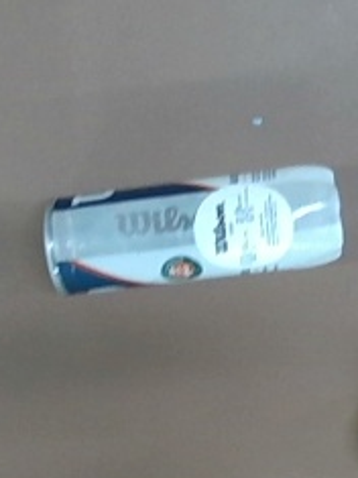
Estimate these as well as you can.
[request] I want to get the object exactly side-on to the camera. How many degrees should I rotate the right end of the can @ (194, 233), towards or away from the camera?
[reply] turn it 5° away from the camera
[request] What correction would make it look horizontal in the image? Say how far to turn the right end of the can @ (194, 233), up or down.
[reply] turn it 8° down
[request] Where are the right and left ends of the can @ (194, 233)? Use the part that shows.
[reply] (341, 214) and (45, 253)
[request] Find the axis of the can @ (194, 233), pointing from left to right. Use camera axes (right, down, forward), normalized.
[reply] [0.99, -0.13, -0.10]
